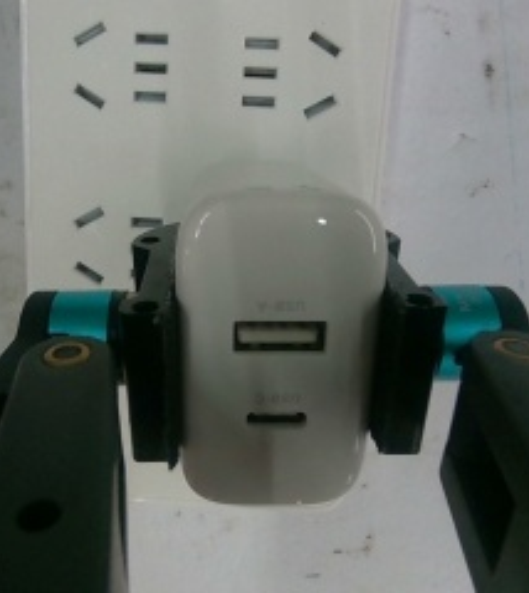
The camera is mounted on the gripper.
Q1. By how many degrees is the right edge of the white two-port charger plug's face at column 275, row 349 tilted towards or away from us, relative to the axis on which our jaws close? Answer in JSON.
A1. {"direction": "towards", "degrees": 1}

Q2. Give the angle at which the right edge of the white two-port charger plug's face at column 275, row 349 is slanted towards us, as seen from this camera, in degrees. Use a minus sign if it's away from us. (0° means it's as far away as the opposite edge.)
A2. -6

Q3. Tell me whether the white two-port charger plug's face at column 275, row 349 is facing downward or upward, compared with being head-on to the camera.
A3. down

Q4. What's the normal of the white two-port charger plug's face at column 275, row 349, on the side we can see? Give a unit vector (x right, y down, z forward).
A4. (0.07, 0.26, -0.96)

